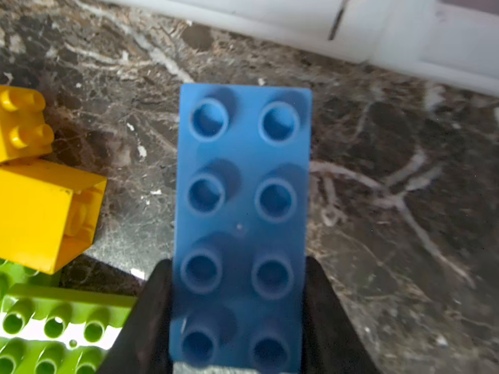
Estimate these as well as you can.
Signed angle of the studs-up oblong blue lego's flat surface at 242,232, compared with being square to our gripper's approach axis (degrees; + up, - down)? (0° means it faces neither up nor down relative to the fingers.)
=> 30
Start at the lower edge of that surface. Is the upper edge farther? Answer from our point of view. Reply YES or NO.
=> NO
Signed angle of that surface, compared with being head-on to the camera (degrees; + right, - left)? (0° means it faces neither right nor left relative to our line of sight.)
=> -3
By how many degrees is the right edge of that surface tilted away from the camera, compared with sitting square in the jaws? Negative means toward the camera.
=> -5
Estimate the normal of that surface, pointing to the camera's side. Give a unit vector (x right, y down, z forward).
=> x=-0.03, y=0.21, z=-0.98
